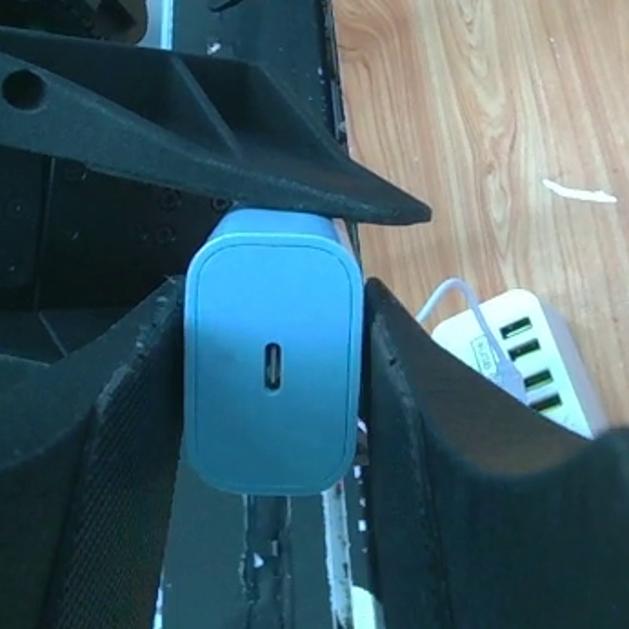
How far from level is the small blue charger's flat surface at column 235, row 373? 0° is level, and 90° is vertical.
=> 44°
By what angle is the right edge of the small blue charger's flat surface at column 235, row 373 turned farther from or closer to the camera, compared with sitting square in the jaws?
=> 0°
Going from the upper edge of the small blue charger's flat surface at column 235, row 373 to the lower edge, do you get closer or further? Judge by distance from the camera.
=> further
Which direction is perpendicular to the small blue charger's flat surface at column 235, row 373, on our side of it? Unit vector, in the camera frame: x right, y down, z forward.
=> [0.00, 0.22, -0.98]
